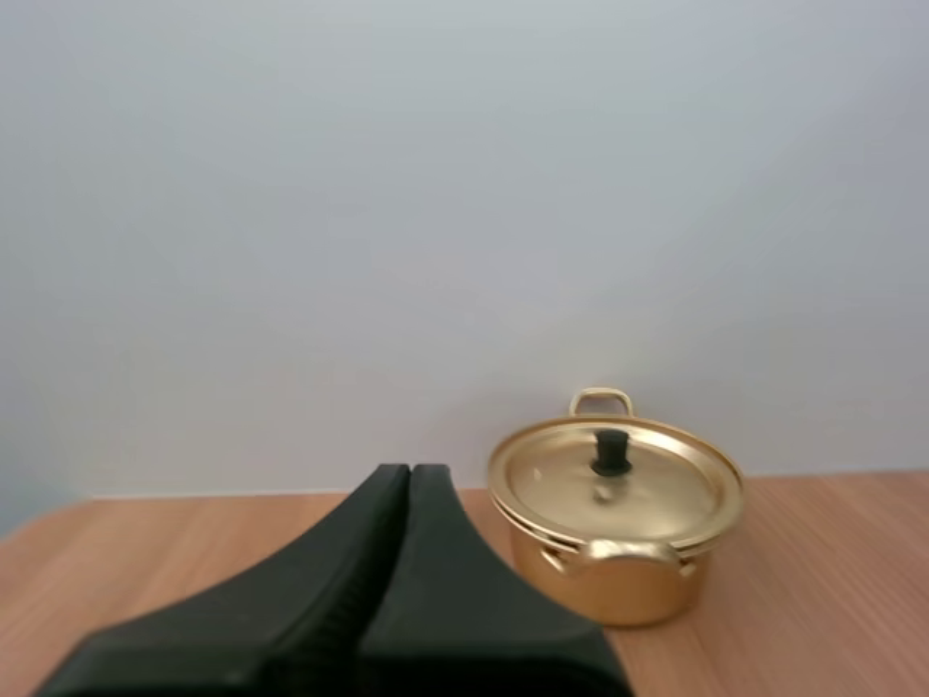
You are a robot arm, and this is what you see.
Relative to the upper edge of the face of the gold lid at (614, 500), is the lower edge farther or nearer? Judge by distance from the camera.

Nearer.

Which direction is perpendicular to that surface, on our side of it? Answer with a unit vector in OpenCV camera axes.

x=-0.03, y=-0.95, z=-0.30

